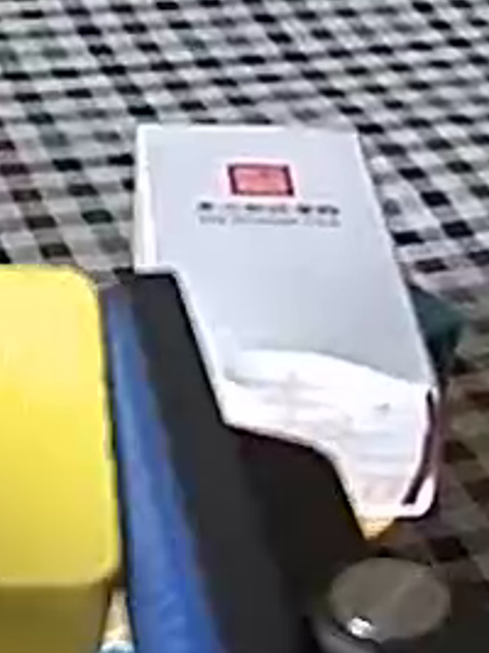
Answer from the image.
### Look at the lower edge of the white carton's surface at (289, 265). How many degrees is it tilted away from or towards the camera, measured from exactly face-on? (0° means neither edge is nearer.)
Towards by 58°

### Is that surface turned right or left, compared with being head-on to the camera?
Right

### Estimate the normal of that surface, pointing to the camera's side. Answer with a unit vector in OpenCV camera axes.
x=0.13, y=-0.81, z=-0.57

